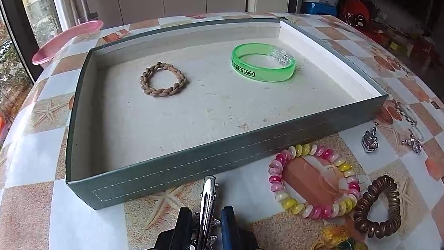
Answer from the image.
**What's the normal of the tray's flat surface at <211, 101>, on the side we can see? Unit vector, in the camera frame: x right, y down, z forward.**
x=0.03, y=-0.71, z=-0.71

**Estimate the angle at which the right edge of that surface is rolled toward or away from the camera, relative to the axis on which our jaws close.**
Toward the camera by 2 deg

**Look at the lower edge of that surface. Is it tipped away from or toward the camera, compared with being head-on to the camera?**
Toward the camera

